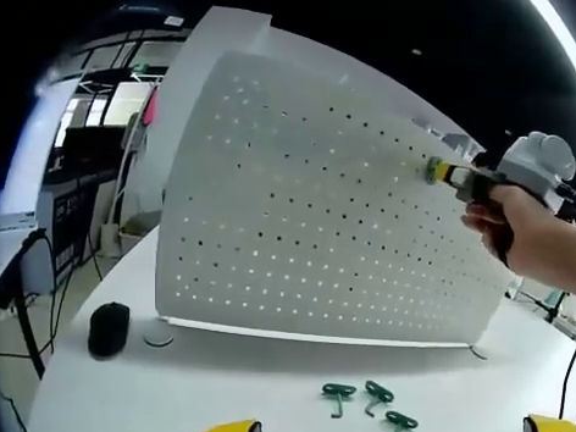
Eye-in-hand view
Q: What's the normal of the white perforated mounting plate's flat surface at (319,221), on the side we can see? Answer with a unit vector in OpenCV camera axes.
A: x=0.12, y=0.19, z=-0.97
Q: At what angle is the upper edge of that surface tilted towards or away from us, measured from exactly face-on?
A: 13° towards
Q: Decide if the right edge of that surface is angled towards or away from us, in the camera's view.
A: Away
